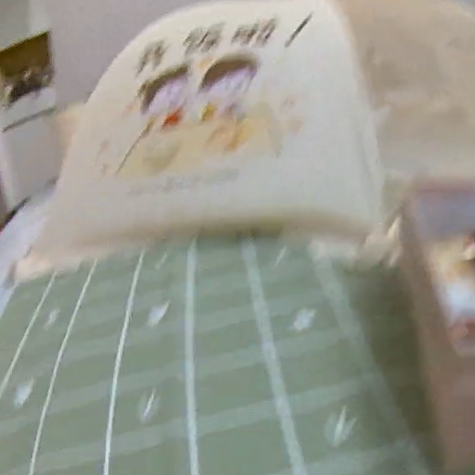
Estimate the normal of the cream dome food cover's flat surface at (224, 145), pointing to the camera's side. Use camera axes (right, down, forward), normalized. (-0.42, -0.17, -0.89)
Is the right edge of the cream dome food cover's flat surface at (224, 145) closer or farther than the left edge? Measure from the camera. closer
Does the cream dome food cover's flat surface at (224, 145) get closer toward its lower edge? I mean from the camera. yep
